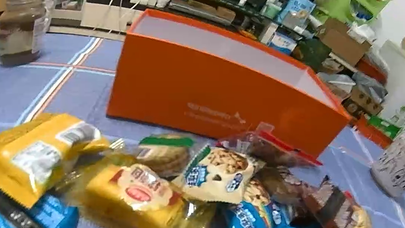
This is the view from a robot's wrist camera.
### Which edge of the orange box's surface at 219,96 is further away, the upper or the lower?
lower

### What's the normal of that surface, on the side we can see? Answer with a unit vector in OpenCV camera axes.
[0.06, 0.53, -0.85]

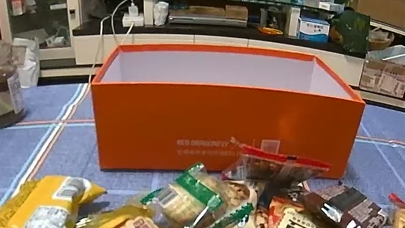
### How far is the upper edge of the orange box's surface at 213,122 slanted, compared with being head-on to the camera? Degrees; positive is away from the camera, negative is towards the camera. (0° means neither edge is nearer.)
-27

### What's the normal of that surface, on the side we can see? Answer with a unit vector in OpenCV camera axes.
[0.04, 0.43, -0.90]

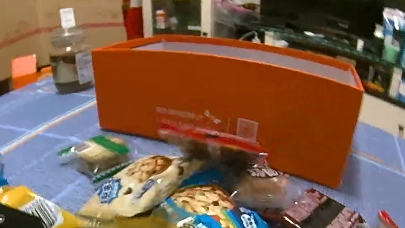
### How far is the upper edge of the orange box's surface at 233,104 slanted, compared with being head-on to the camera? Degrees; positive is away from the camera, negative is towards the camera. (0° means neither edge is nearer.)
-17

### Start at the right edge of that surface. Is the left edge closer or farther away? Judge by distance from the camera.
farther away

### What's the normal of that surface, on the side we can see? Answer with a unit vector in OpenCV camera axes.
[-0.39, 0.32, -0.87]

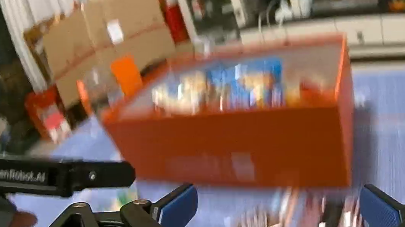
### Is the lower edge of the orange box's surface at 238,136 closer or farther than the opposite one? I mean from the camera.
farther

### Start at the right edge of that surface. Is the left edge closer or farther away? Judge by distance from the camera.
farther away

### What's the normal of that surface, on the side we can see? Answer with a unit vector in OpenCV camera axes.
[-0.45, 0.53, -0.72]

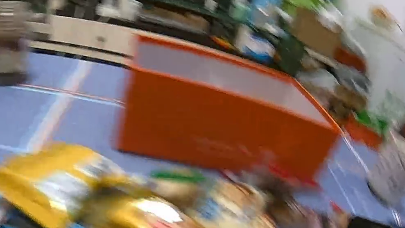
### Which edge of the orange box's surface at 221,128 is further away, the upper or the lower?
lower

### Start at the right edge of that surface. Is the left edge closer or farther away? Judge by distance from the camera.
closer

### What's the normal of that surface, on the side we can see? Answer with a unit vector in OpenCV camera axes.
[0.16, 0.47, -0.87]

